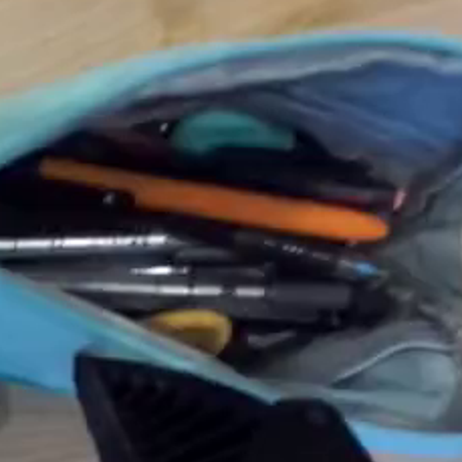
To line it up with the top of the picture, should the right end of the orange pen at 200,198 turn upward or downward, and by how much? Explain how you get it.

Ends: right 387,236; left 39,166
Result: turn it 11° upward

